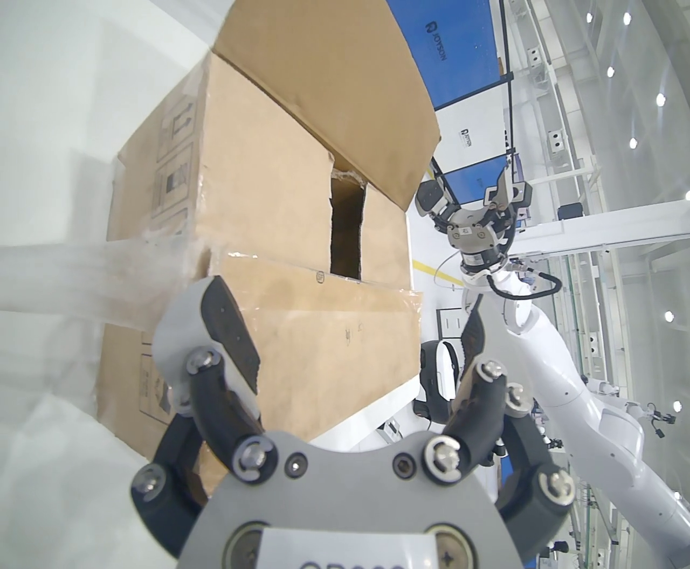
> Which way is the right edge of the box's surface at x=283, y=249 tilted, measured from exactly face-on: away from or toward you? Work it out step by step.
Normal (right, down, forward): (0.83, -0.11, -0.55)
Result: Away from me
